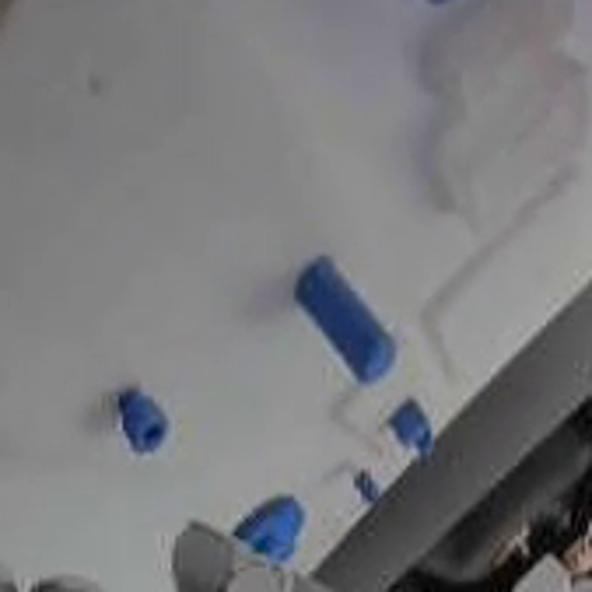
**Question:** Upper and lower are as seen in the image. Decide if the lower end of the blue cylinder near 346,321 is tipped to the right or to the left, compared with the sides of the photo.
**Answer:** Right

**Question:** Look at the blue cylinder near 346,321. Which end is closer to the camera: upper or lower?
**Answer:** Lower

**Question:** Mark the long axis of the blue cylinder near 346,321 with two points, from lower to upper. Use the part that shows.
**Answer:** 384,375 and 305,269

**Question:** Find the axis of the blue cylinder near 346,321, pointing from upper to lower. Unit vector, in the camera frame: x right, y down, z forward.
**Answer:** (0.55, 0.60, -0.58)

